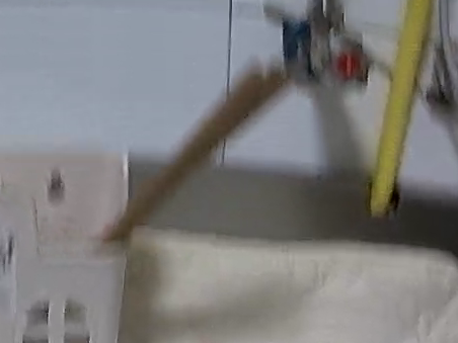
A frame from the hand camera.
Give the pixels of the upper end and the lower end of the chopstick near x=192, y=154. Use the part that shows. x=277, y=64 and x=105, y=244
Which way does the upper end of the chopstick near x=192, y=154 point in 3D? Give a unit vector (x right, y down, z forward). (0.66, -0.63, -0.41)
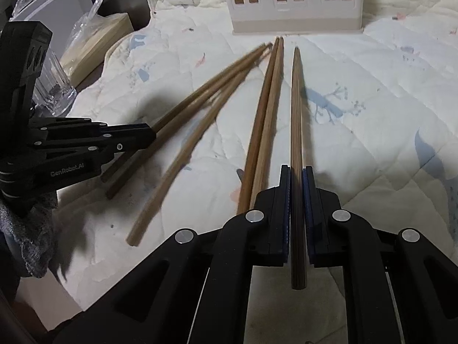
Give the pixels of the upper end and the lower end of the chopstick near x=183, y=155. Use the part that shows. x=246, y=68 and x=131, y=246
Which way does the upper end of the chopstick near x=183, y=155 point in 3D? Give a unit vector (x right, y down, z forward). (0.45, -0.82, 0.34)
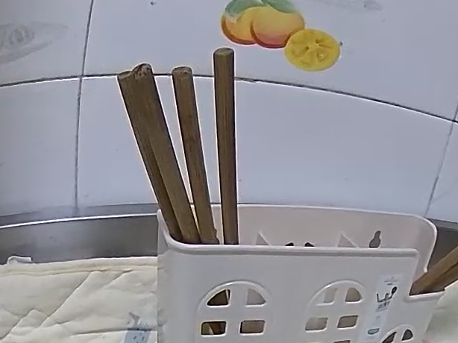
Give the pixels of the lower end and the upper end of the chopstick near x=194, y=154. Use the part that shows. x=209, y=244 and x=181, y=66
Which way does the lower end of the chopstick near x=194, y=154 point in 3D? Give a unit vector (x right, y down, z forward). (0.08, 0.77, 0.63)
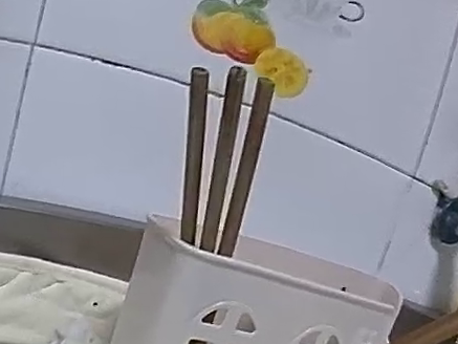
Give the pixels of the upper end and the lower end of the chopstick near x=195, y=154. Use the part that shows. x=200, y=67 and x=187, y=243
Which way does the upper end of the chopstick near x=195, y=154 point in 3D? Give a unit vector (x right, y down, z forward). (0.13, -0.84, -0.53)
